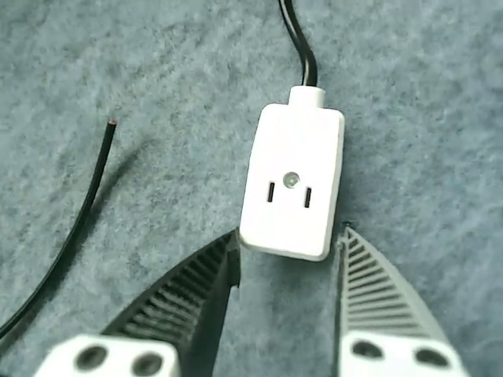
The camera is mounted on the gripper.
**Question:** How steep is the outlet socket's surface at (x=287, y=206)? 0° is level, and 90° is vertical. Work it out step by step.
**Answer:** Normal (right, down, forward): [-0.23, -0.08, -0.97]
Up: [-0.20, -0.07, -0.98]
Result: 2°

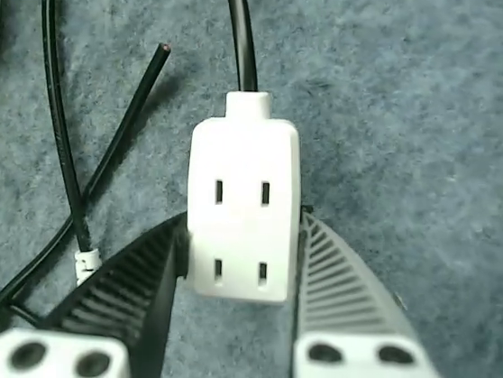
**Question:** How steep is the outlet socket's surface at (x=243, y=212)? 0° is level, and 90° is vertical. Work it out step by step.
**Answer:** Normal (right, down, forward): [-0.14, 0.17, -0.98]
Up: [-0.11, 0.21, -0.97]
Result: 3°

